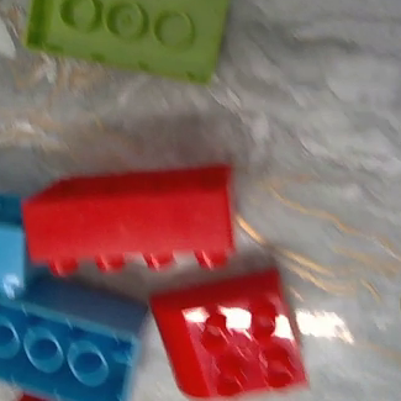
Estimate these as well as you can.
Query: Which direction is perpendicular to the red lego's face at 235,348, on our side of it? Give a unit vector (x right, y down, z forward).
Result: x=-0.12, y=0.29, z=-0.95
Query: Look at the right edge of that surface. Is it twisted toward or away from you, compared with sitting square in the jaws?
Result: toward me
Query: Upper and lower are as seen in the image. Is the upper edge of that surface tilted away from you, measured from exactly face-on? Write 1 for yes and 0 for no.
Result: 0
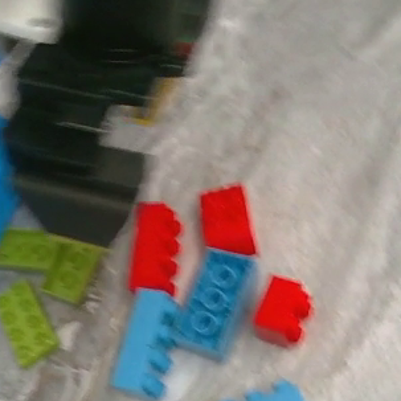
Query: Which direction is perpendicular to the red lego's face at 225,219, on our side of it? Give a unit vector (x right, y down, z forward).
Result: x=-0.22, y=-0.52, z=-0.83
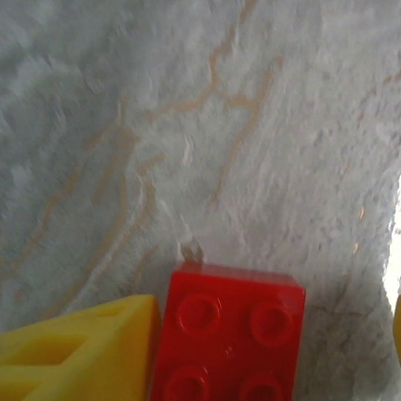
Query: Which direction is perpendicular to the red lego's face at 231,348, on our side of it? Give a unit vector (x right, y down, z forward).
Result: x=-0.11, y=-0.01, z=-0.99
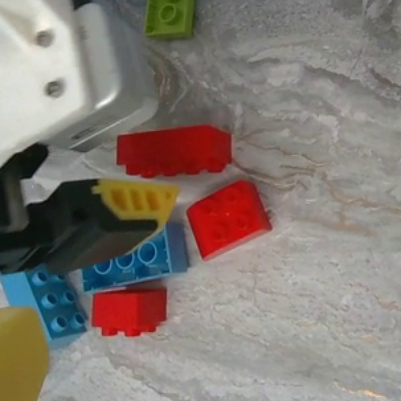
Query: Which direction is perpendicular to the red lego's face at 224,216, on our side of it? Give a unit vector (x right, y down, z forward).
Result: x=-0.54, y=-0.02, z=-0.84
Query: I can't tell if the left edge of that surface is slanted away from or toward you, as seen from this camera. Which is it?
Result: away from me
